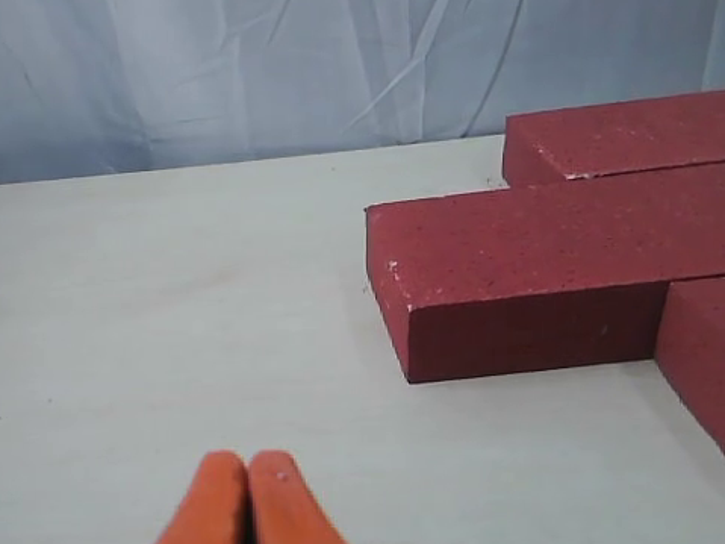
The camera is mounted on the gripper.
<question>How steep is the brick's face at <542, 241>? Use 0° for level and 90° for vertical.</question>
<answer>1 degree</answer>
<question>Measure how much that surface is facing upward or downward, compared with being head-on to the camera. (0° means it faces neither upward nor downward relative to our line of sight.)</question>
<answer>61 degrees up</answer>
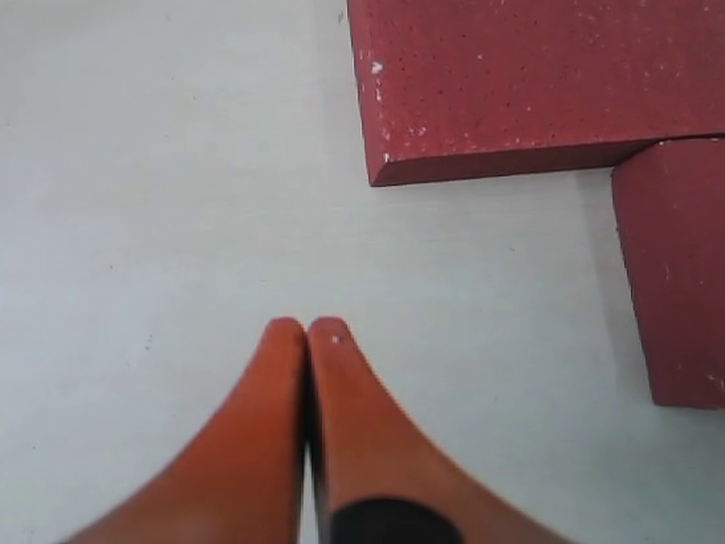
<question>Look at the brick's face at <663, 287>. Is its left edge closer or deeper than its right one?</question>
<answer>deeper</answer>
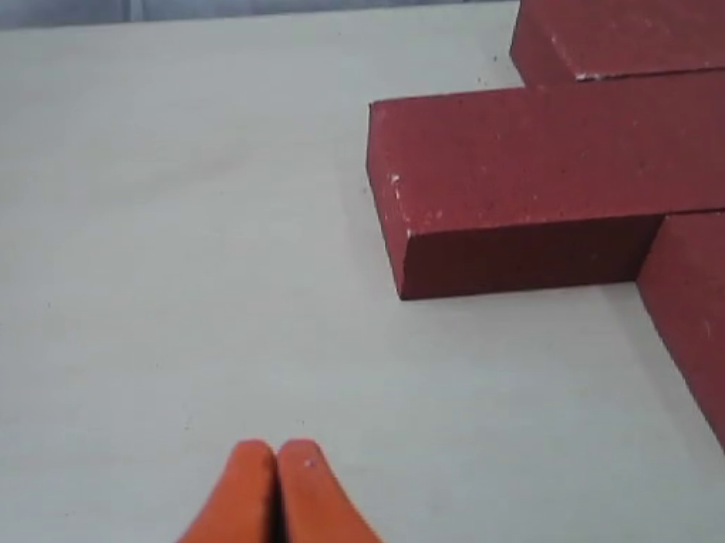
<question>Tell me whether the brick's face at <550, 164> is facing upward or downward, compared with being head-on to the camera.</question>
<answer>up</answer>
